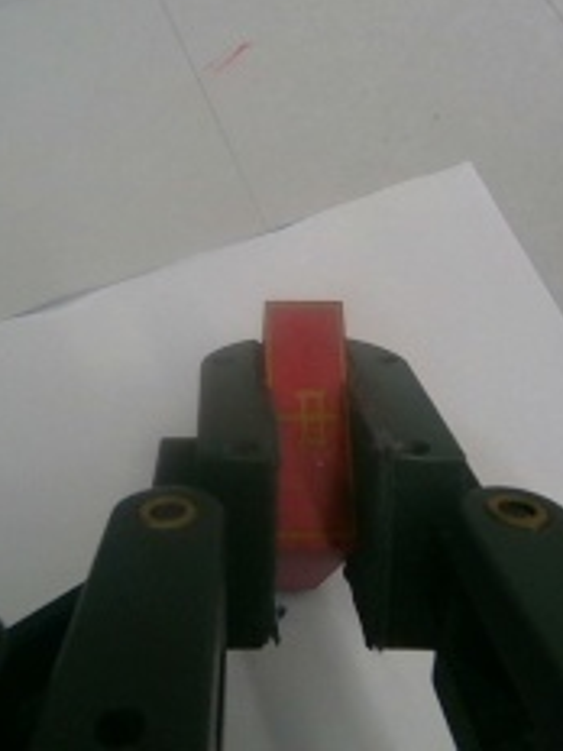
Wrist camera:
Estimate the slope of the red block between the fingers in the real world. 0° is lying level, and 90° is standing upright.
2 degrees

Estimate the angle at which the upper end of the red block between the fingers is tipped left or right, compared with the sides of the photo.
Left by 4 degrees

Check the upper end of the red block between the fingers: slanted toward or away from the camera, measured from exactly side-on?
Away from the camera

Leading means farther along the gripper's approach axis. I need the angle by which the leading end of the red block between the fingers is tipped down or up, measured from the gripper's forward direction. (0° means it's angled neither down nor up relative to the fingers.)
Up by 45 degrees

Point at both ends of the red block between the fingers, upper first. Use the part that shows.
column 304, row 301 and column 323, row 590

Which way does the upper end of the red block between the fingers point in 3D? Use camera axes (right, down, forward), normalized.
[-0.04, -0.90, 0.44]

